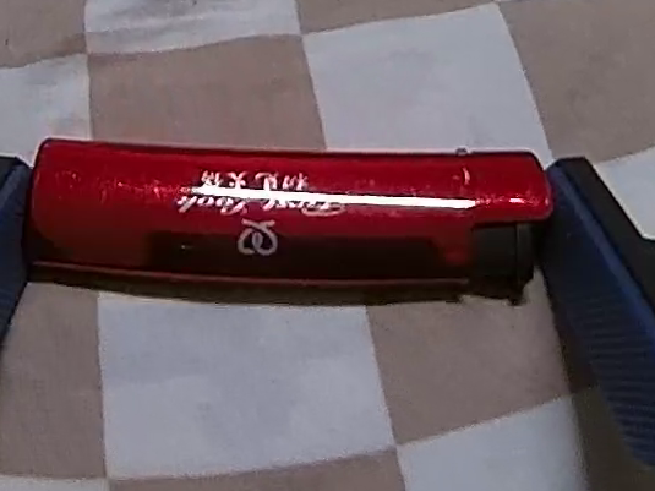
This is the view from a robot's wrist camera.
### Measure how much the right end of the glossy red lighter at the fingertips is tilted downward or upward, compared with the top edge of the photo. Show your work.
Ends: right (551, 222); left (26, 201)
Result: 2° downward

